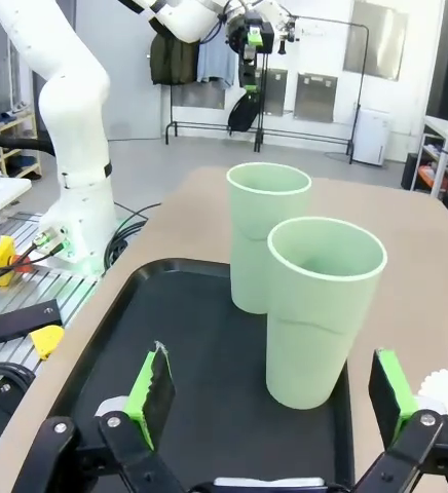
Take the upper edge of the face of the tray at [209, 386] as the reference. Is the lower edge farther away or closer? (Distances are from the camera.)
Closer.
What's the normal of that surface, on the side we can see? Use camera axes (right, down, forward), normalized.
[0.02, -0.85, -0.52]
